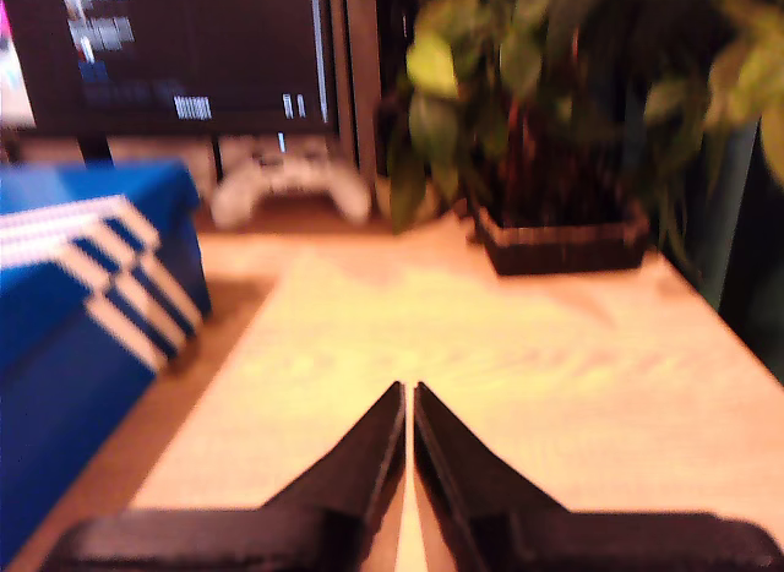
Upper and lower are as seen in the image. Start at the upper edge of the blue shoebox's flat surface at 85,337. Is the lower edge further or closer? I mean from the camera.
Further.
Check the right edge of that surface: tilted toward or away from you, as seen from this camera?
Away from me.
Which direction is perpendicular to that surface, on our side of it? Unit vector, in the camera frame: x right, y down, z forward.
x=0.99, y=0.10, z=-0.12
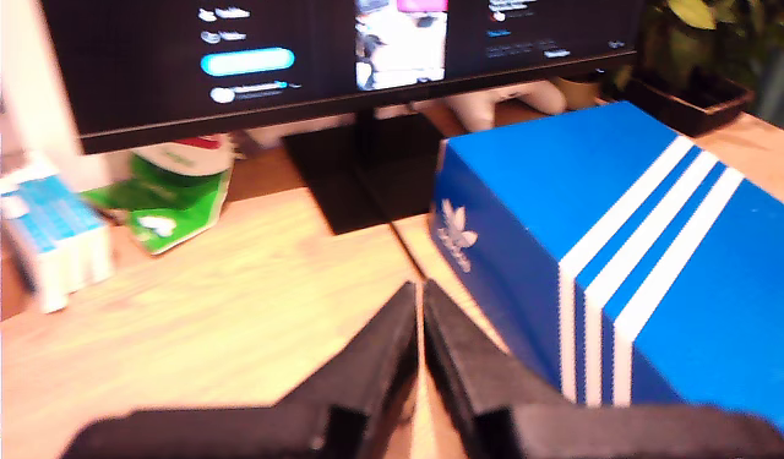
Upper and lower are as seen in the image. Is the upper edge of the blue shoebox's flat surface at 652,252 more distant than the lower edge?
Yes.
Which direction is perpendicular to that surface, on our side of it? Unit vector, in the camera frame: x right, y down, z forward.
x=0.03, y=-0.76, z=-0.65
